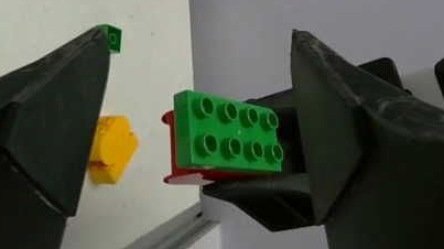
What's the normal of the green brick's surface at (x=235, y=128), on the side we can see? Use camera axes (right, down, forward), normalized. [0.70, -0.15, -0.69]
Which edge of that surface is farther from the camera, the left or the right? the right edge
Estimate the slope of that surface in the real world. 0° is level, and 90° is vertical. 23°
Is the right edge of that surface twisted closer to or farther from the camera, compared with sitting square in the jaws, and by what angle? farther from the camera by 44°
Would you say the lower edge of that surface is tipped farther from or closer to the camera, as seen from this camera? closer to the camera
